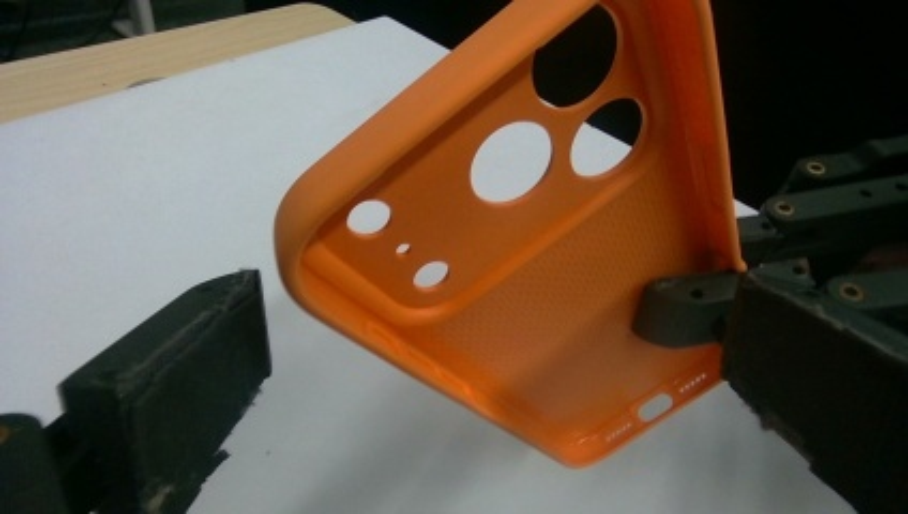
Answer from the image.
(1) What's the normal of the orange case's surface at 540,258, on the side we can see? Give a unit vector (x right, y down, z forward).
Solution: x=0.37, y=0.58, z=-0.72
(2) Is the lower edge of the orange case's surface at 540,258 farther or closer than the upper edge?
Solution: farther
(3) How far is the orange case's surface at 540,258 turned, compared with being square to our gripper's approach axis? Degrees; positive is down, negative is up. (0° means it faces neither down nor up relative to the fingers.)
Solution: 21
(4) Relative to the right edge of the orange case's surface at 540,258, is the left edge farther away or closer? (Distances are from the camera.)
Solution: closer
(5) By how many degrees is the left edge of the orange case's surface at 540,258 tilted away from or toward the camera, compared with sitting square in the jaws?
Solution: 22 degrees toward
